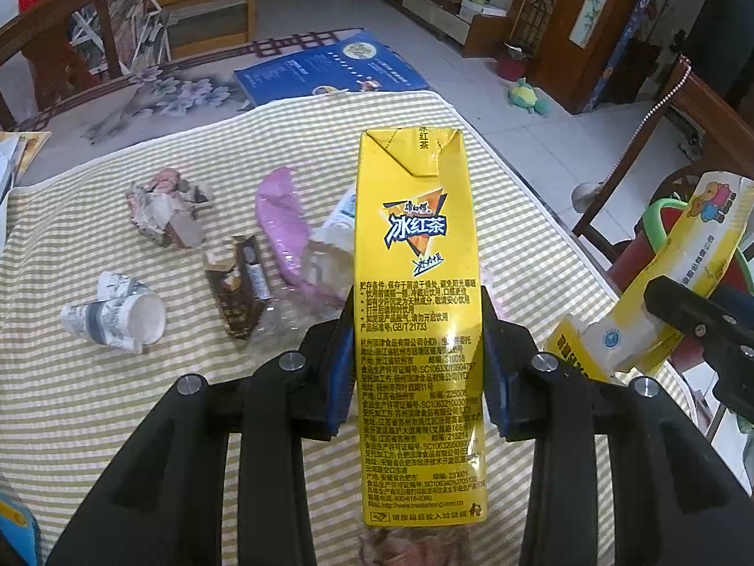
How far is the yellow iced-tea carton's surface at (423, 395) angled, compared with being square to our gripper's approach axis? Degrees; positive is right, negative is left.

3

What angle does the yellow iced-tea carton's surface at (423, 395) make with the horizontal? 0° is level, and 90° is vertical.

25 degrees

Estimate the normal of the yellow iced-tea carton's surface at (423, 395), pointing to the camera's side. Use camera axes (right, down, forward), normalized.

[-0.06, -0.08, -0.99]

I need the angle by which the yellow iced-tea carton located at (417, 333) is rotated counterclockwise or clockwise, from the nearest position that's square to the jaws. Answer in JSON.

{"direction": "counterclockwise", "degrees": 4}

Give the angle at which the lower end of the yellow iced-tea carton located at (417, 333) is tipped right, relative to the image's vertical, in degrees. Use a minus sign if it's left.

3

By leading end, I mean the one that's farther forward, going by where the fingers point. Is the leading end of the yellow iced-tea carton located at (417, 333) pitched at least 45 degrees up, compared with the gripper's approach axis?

yep

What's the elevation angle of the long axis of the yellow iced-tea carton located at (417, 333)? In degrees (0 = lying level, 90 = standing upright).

21 degrees

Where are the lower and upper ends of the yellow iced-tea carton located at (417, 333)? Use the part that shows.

(429, 534) and (406, 126)

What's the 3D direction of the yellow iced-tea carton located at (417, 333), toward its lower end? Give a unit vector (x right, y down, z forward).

[0.03, 0.99, -0.11]

